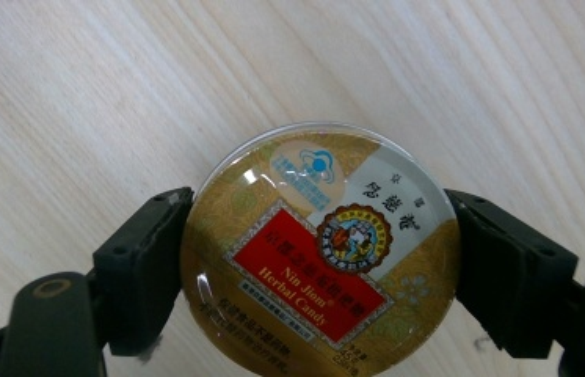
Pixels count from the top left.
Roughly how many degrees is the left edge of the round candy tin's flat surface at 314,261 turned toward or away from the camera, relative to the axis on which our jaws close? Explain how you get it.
Normal (right, down, forward): x=0.05, y=0.24, z=-0.97
Line between the fingertips: x=1.00, y=0.01, z=0.03
Result: toward the camera by 1 deg
